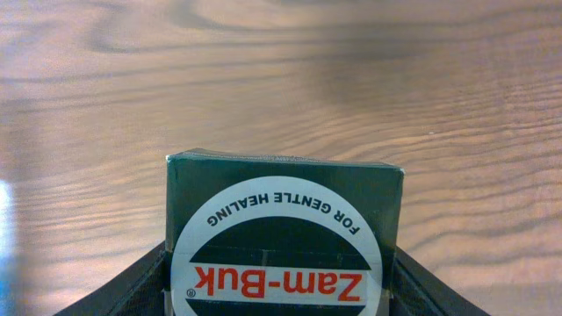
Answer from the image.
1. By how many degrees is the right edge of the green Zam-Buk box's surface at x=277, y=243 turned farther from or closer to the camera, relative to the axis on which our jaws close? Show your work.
Normal (right, down, forward): (0.02, 0.02, -1.00)
Line between the fingertips: (1.00, 0.01, 0.00)
Result: 1 deg farther from the camera
